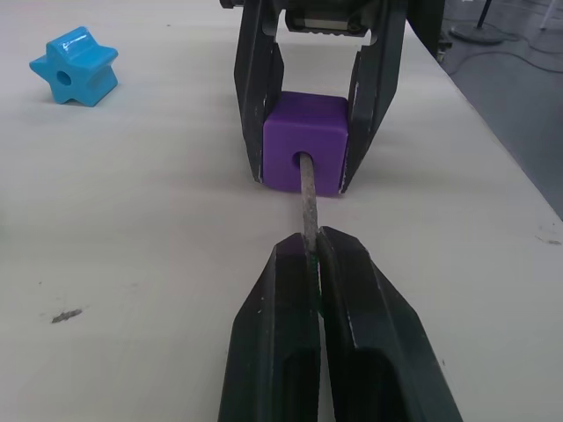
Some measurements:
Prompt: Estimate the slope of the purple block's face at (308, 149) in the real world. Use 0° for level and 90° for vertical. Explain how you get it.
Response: Normal (right, down, forward): (-0.16, 0.57, -0.80)
Up: (0.02, -0.72, -0.69)
Result: 82°

